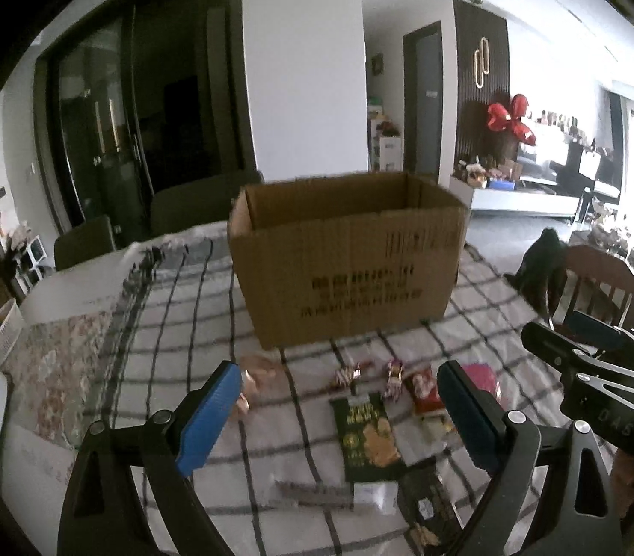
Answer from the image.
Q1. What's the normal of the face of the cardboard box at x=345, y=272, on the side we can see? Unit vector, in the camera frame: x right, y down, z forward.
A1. [0.15, 0.60, -0.79]

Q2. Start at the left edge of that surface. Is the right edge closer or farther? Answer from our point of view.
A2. Farther.

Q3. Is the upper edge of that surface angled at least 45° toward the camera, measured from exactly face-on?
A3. No.

